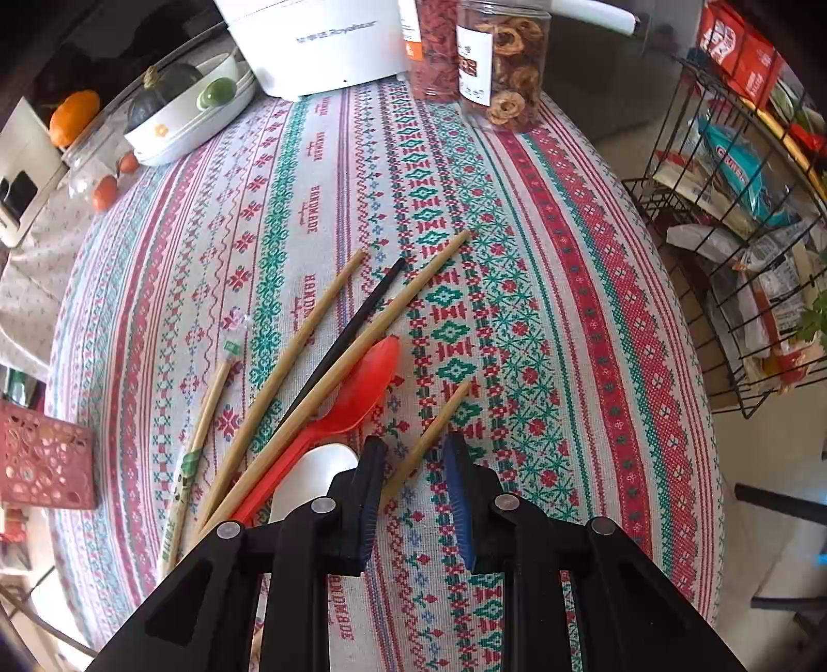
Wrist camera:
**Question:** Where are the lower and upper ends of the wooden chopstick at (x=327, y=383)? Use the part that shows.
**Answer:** (x=201, y=542) and (x=468, y=231)

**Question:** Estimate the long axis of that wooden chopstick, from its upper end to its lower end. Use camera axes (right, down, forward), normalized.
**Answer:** (-0.63, 0.73, -0.27)

